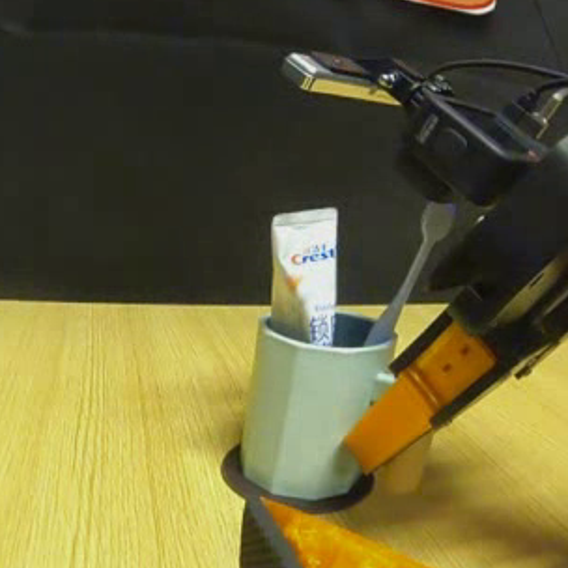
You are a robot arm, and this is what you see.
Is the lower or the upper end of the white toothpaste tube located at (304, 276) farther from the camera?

The lower end

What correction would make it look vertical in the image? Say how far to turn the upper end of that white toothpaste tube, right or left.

Turn it 1° left

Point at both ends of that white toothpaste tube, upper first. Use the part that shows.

(304, 208) and (302, 344)

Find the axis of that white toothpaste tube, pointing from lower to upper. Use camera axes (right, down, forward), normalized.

[0.00, -0.96, -0.29]

